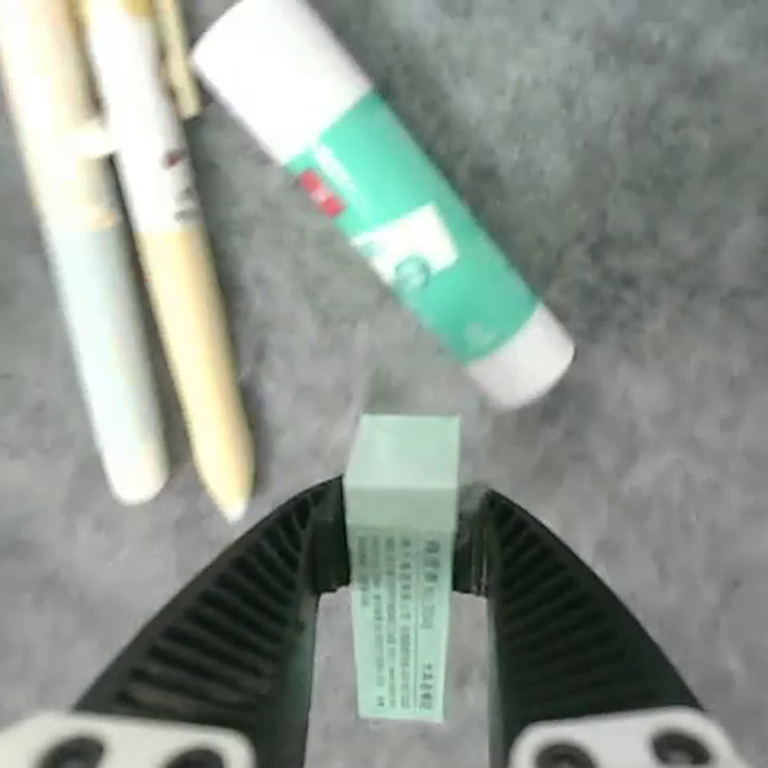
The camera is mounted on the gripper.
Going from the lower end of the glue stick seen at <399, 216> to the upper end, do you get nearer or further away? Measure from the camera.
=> nearer
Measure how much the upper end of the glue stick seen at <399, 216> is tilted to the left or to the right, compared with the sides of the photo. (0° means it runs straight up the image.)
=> 40° left
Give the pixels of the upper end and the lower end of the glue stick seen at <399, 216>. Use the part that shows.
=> <227, 9> and <547, 392>
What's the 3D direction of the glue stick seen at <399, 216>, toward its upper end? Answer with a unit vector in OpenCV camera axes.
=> (-0.66, -0.70, -0.28)
